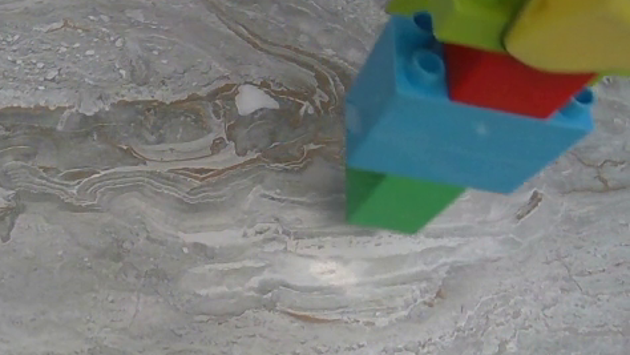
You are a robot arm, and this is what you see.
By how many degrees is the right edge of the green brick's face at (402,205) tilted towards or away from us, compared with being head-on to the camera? Towards by 4°.
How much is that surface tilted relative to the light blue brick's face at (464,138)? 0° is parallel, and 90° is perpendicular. 5°.
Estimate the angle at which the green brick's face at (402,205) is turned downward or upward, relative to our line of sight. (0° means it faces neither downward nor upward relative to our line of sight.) Down by 62°.
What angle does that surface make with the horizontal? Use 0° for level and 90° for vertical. 85°.
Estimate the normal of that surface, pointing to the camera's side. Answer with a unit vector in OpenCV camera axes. [-0.09, 0.86, -0.51]
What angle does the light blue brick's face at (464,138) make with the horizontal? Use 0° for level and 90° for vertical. 90°.
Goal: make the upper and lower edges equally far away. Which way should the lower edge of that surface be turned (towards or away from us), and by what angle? Turn it towards us by 51°.
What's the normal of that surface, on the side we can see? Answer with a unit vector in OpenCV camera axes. [-0.08, 0.81, -0.58]
